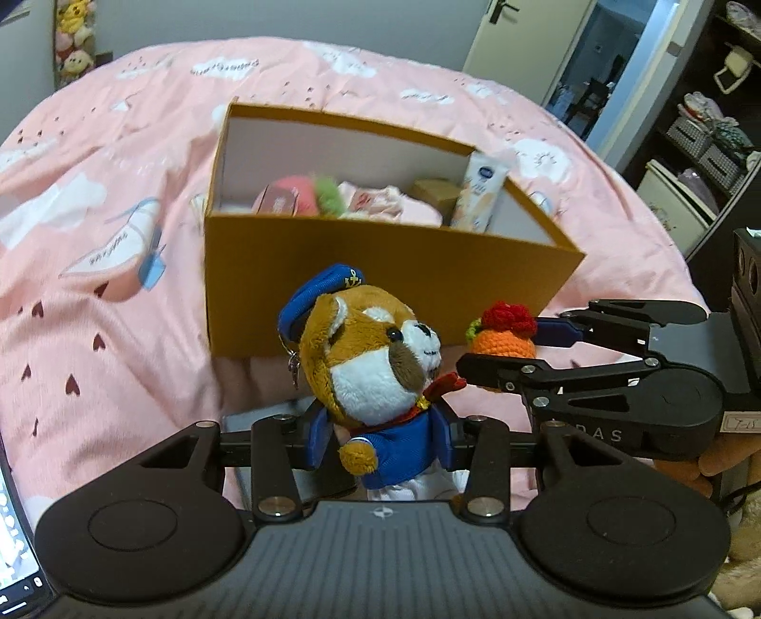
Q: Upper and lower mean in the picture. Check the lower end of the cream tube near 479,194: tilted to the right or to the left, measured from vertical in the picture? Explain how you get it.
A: Ends: lower 465,232; upper 492,156
Result: Left.
